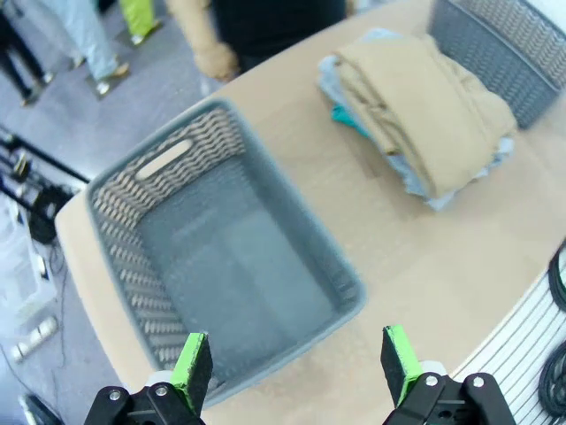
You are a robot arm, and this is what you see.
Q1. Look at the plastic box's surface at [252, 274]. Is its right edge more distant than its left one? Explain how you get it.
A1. Normal (right, down, forward): x=-0.11, y=-0.31, z=-0.94
Result: nope

